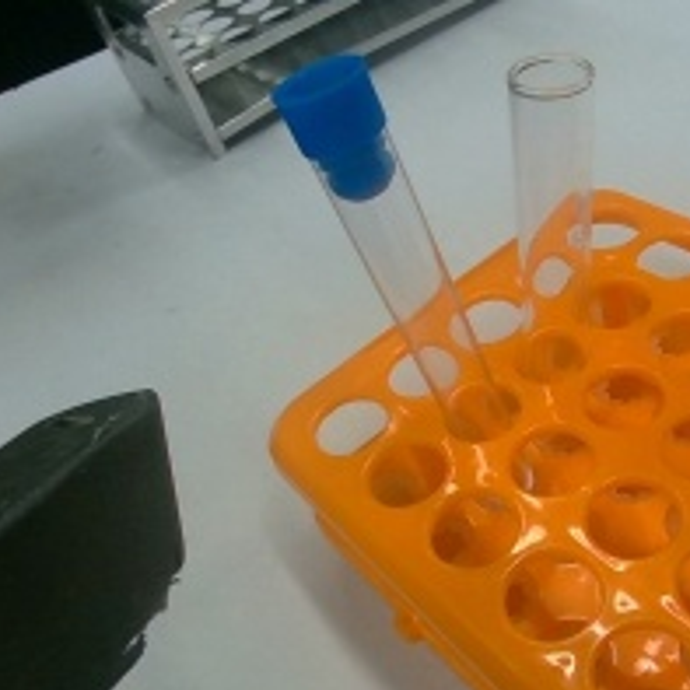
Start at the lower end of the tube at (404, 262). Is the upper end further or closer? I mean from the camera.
closer
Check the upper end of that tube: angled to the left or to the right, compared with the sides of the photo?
to the left
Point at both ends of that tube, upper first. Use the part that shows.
(309, 65) and (489, 439)
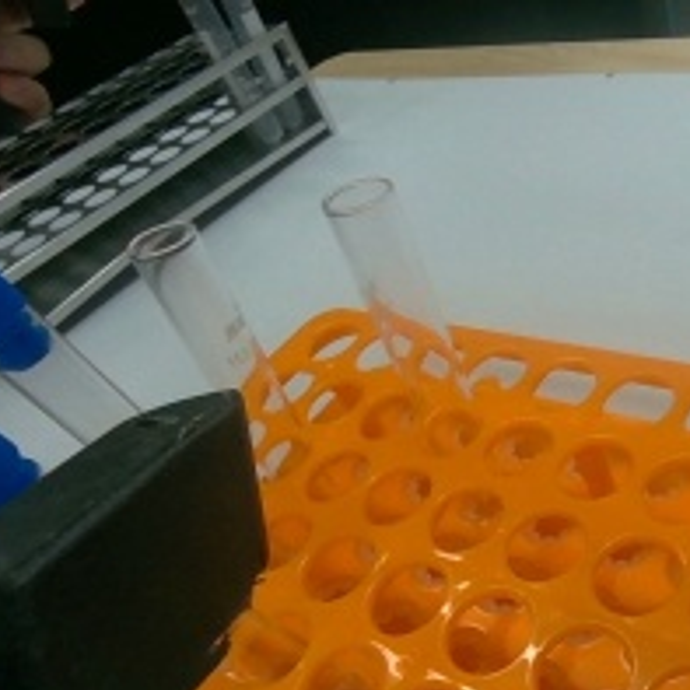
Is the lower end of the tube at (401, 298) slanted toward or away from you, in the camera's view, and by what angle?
35° away from me
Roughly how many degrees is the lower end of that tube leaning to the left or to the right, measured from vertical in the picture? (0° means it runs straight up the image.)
24° to the right
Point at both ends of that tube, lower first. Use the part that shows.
(450, 405) and (349, 184)
